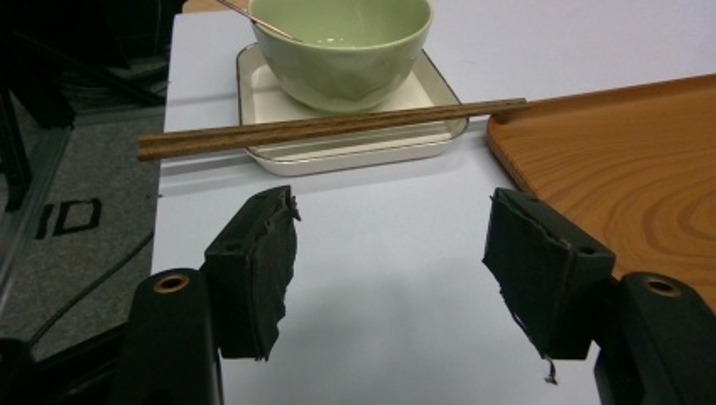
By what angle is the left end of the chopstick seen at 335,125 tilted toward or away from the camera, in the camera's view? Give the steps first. Ends: left 136,149; right 527,103
Axis, right to left (right, down, forward): x=-0.97, y=0.15, z=-0.19
Result: 12° toward the camera.
